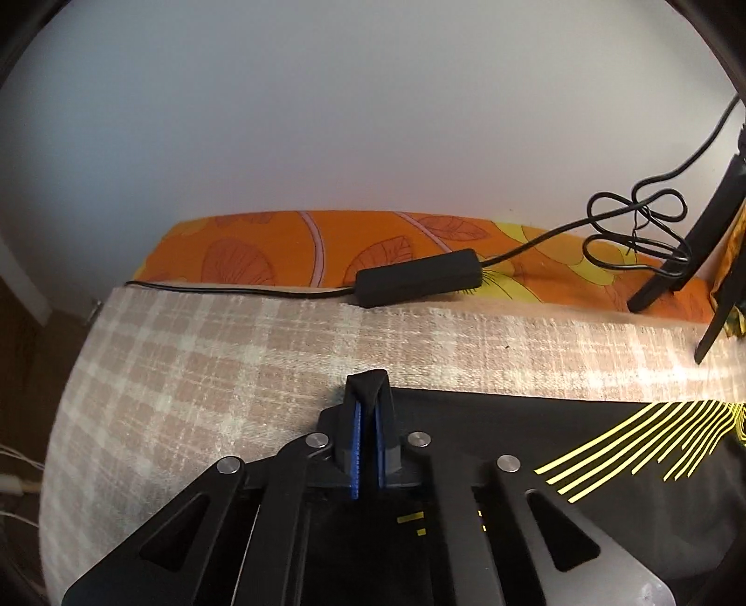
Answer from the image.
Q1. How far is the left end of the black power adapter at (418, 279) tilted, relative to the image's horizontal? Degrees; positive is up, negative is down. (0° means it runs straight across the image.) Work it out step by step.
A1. Ends: left (353, 294); right (482, 265)
Result: -12

